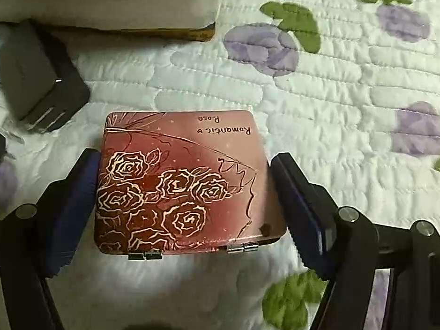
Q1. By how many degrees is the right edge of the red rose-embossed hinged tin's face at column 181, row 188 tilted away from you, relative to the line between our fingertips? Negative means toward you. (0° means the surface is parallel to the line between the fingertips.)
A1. 2

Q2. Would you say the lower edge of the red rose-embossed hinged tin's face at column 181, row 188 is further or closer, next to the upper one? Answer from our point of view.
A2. Closer.

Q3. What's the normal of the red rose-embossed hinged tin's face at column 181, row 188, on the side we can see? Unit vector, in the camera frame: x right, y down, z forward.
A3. (0.12, -0.48, -0.87)

